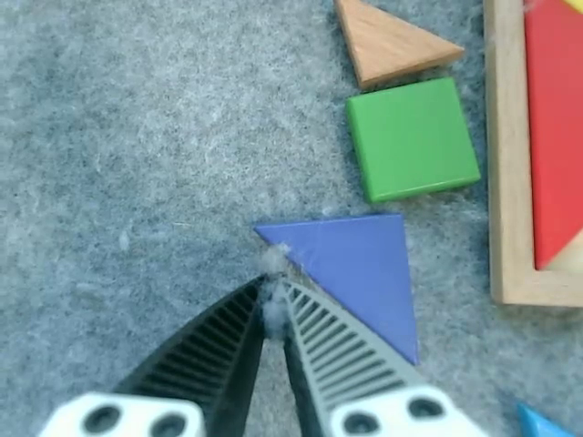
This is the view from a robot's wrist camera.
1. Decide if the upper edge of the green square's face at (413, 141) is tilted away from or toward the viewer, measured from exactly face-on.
away
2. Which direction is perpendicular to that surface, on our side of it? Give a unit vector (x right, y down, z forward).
x=-0.04, y=-0.13, z=-0.99
